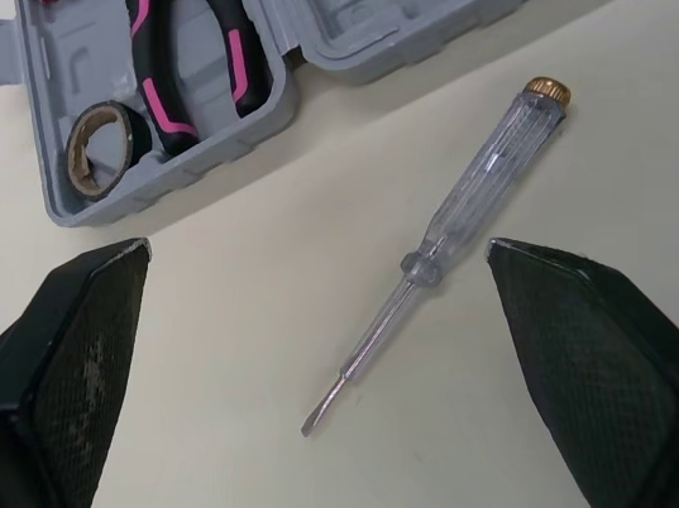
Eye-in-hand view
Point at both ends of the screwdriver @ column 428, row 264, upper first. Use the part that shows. column 558, row 82 and column 303, row 434
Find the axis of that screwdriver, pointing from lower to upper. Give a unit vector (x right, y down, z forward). x=0.57, y=-0.81, z=-0.14
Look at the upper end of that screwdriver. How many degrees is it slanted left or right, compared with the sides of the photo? Right by 36 degrees.
